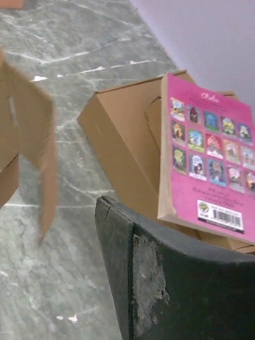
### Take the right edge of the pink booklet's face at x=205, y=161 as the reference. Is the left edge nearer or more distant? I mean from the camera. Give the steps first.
Normal (right, down, forward): [0.50, -0.41, -0.76]
Result: nearer

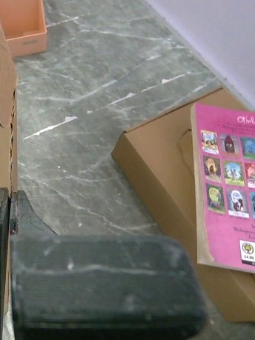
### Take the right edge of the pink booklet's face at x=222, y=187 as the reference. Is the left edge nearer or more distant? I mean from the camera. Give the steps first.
Normal (right, down, forward): [0.31, -0.41, -0.85]
Result: nearer

